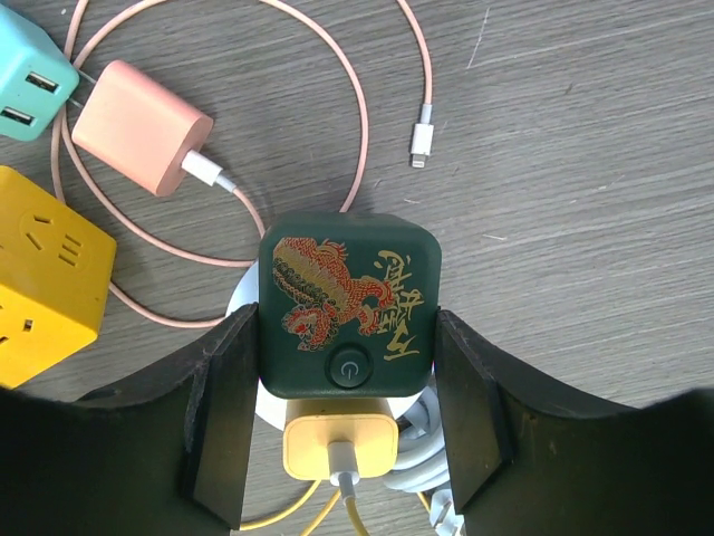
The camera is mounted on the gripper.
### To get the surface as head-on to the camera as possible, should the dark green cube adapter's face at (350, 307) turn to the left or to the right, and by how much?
Turn it to the left by 5°.

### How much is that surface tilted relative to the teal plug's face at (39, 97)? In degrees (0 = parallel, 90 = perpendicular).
66°.

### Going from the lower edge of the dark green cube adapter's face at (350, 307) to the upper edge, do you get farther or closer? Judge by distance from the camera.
Closer.

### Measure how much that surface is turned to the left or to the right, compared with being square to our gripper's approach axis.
To the right by 7°.

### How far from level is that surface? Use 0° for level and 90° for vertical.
5°.

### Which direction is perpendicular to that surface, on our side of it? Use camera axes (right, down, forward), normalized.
x=0.09, y=0.18, z=-0.98

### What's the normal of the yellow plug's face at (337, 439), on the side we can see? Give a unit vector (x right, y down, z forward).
x=0.08, y=0.23, z=-0.97

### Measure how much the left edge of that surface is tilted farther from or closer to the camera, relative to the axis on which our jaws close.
Closer to the camera by 5°.

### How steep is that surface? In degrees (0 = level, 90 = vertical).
4°.

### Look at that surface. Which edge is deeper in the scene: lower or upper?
The lower edge.

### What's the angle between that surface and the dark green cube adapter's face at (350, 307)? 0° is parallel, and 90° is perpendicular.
3°.

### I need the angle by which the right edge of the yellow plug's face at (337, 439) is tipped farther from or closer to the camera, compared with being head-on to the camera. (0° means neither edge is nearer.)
Farther from the camera by 3°.

